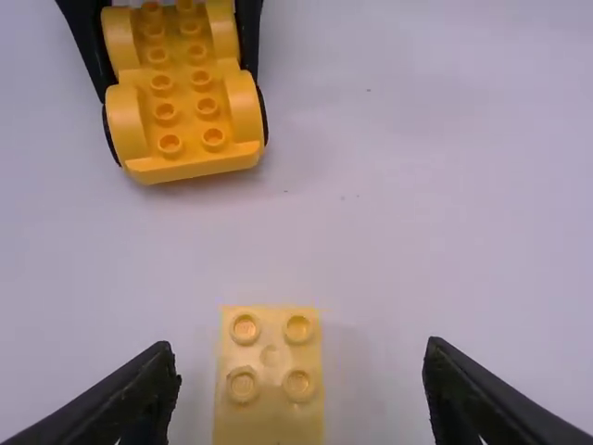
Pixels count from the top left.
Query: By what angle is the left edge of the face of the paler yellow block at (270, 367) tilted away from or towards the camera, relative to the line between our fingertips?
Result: 7° towards
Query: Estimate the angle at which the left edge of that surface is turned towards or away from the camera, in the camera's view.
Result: 3° towards
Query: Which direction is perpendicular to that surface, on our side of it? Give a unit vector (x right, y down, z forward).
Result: (0.11, -0.43, -0.89)
